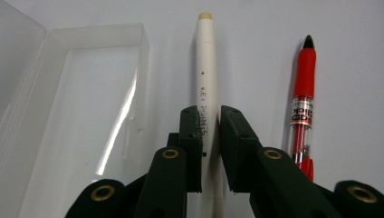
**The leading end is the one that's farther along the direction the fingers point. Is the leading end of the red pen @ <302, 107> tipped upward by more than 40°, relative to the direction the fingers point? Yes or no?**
Yes

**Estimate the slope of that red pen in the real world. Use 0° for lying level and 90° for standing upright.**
1°

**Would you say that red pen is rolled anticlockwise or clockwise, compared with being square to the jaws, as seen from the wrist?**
Clockwise

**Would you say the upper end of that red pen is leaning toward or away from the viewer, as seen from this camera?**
Away from the viewer

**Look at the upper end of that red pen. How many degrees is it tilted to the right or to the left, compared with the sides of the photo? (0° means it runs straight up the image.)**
To the right by 4°

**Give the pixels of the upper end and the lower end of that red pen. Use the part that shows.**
<307, 35> and <297, 177>

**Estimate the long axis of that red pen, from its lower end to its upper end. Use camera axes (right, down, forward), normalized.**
[0.27, -0.89, 0.36]

